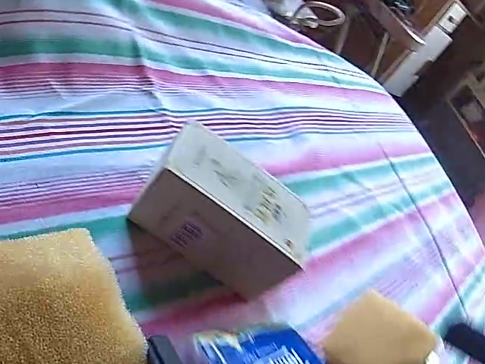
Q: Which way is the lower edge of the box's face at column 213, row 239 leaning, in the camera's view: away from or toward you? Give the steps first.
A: Normal (right, down, forward): [-0.16, 0.58, -0.80]
Result: Away
